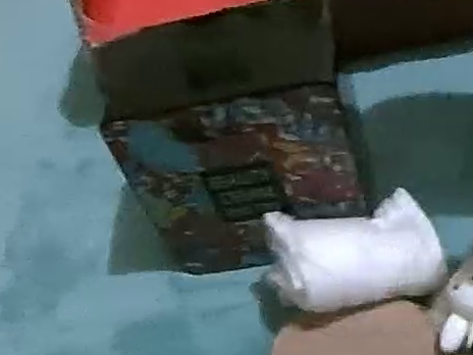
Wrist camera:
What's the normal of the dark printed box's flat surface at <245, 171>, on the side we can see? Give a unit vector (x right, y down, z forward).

[-0.08, 0.74, -0.67]

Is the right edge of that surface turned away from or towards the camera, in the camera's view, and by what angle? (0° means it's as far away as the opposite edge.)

Towards by 6°.

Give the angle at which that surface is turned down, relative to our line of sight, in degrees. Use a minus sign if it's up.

47

